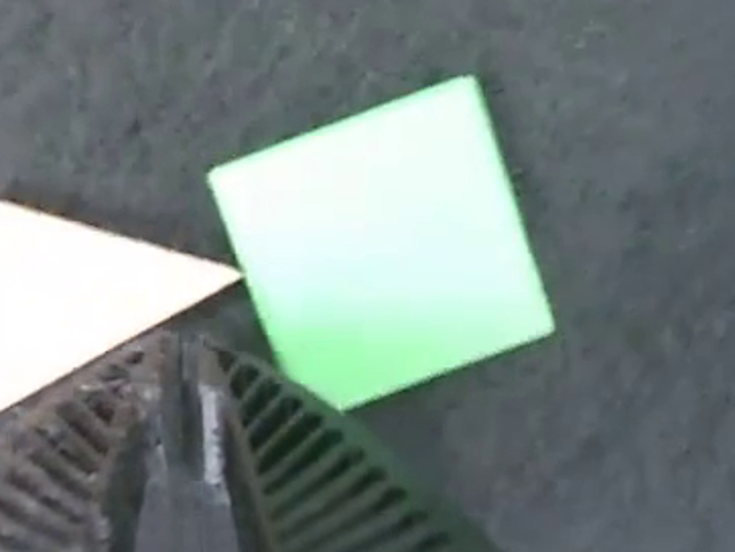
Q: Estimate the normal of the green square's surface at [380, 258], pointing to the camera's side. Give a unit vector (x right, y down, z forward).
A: (0.15, 0.34, -0.93)
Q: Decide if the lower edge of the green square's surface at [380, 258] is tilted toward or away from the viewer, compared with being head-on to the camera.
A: Away
